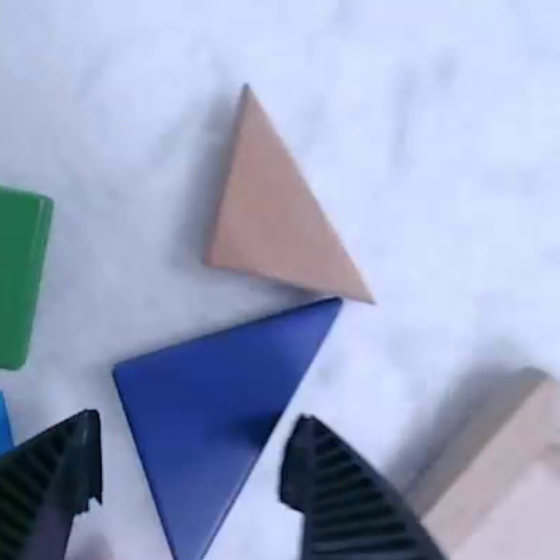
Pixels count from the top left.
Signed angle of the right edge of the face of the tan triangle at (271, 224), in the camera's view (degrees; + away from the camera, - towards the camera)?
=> 13
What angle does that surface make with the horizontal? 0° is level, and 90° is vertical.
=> 2°
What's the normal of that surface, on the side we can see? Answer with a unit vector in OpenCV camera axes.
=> x=0.23, y=0.08, z=-0.97
